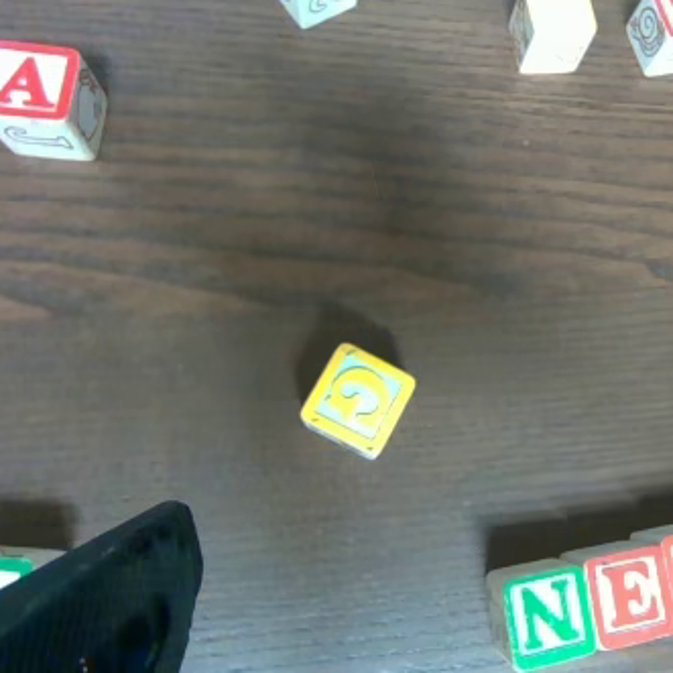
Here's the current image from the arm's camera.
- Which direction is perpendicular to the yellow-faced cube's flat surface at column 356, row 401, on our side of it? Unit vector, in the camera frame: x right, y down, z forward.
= (-0.02, -0.23, -0.97)
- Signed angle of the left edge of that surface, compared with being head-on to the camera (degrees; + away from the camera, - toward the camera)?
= 0
